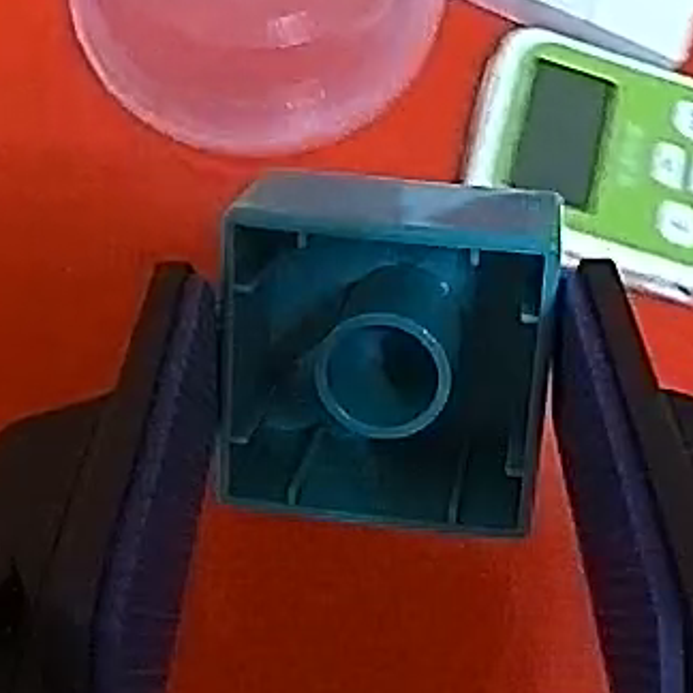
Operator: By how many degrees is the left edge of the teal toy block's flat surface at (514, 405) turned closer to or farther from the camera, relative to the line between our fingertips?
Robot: Farther by 5 degrees.
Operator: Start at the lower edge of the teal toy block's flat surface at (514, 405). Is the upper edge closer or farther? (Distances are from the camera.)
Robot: Closer.
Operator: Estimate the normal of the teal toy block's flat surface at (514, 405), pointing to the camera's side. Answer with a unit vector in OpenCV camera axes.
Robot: x=-0.10, y=0.33, z=-0.94
